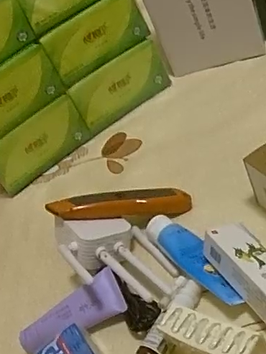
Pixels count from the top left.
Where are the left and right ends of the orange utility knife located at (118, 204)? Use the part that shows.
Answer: (45, 211) and (191, 200)
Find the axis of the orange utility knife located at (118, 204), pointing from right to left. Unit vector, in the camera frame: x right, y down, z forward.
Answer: [-0.99, 0.05, -0.09]
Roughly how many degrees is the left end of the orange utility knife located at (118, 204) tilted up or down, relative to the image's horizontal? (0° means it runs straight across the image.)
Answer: 4° down
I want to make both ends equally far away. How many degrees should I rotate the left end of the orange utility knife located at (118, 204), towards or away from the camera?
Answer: turn it 4° away from the camera
